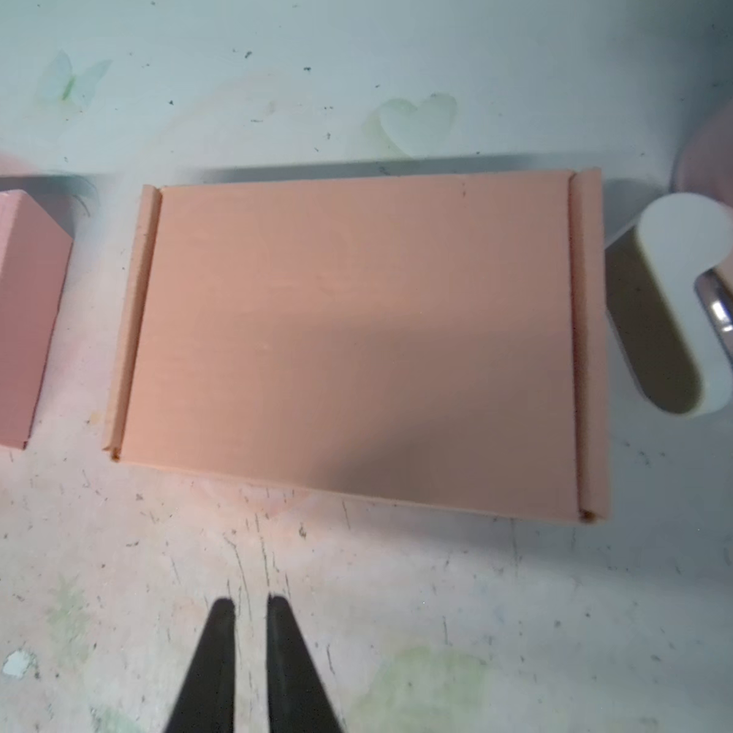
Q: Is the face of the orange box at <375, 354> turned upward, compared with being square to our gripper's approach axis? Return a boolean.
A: true
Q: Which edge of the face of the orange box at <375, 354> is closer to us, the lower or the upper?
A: the lower edge
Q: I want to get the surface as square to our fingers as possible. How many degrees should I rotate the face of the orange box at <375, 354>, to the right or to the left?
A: turn it to the right by 16 degrees
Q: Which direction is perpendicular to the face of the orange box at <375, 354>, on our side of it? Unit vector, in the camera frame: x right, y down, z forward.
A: x=0.06, y=-0.24, z=-0.97
